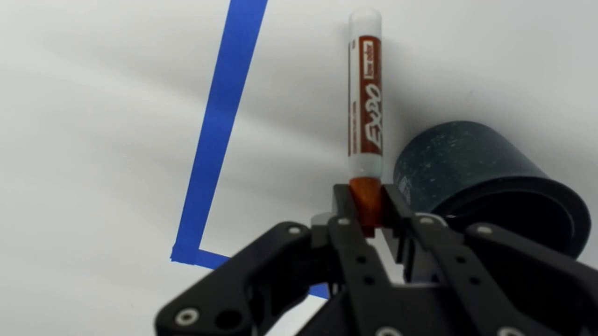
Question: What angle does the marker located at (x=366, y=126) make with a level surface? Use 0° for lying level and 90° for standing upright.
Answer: 45 degrees.

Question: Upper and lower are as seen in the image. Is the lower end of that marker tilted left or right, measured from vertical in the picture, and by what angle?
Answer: Right by 1 degree.

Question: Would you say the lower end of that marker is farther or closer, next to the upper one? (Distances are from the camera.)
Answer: Closer.

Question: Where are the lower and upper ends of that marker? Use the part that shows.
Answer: (x=367, y=236) and (x=364, y=8)

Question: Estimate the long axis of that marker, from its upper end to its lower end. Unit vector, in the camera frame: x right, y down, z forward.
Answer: [-0.04, 0.97, -0.25]

